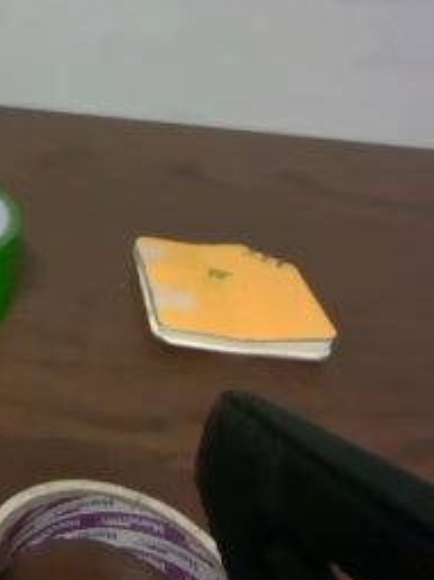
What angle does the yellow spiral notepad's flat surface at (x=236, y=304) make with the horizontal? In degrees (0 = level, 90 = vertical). 2°
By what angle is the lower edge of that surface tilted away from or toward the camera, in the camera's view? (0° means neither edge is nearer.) 53° toward
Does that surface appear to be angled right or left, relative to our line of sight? right
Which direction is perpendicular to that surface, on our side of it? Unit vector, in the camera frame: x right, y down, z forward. (0.23, -0.79, -0.57)
